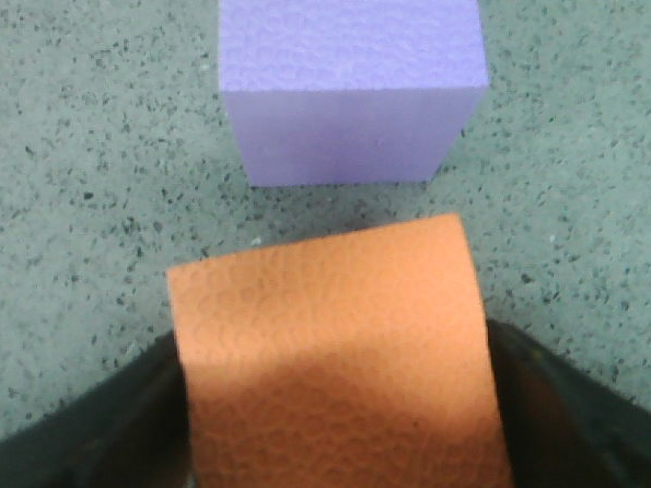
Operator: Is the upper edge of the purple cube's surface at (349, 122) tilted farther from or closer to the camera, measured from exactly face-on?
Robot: Closer
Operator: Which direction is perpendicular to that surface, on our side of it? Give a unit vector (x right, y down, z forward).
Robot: [0.05, 0.96, -0.26]
